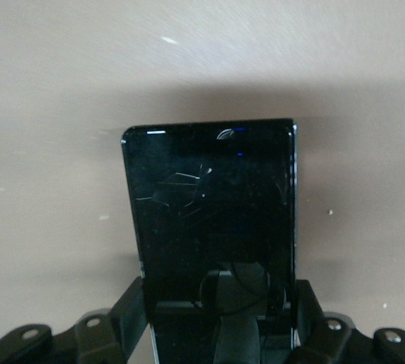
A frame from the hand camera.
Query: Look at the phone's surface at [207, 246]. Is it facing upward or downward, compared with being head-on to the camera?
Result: Down.
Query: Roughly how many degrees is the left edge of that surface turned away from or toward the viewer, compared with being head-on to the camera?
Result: Away by 10 deg.
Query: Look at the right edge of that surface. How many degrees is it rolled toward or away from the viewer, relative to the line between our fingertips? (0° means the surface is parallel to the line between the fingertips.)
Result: Toward by 3 deg.
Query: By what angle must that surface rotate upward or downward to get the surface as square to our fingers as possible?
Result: Turn it up by 9 deg.
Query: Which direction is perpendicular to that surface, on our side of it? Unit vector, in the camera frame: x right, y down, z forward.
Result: (-0.17, 0.27, -0.95)
